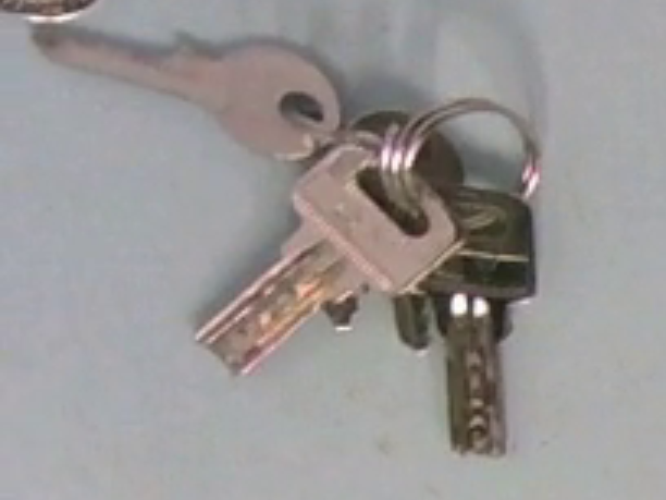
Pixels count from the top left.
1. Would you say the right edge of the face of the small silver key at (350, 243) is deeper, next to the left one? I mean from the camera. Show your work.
Normal (right, down, forward): (-0.43, 0.11, -0.90)
Result: No
